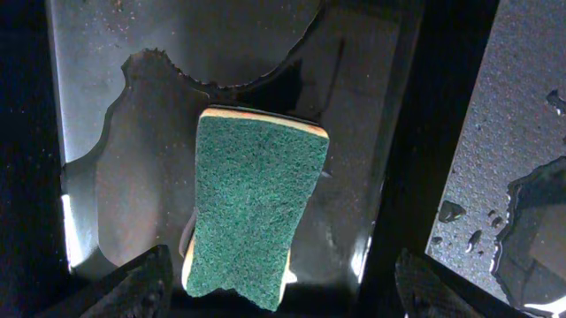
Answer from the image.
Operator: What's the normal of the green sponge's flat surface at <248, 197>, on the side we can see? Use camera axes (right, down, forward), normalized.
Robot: [0.08, 0.29, -0.95]
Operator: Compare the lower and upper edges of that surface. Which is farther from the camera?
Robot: the lower edge
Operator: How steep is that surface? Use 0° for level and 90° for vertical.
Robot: 2 deg
